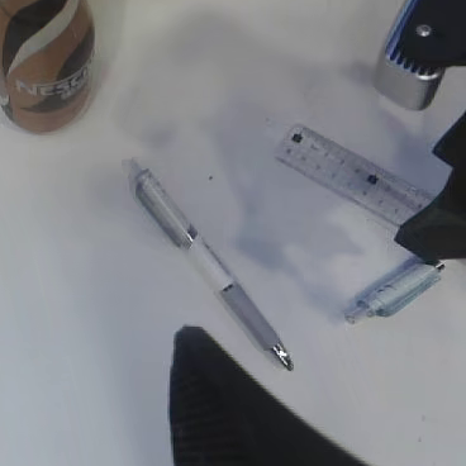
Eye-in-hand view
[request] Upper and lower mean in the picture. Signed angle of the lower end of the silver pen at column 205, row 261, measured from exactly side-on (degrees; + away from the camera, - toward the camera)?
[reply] -2
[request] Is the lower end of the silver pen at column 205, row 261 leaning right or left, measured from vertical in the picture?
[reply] Right
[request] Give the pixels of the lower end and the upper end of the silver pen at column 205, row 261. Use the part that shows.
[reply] column 292, row 369 and column 125, row 162
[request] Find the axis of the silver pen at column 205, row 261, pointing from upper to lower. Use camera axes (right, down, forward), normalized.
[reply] (0.62, 0.78, -0.05)
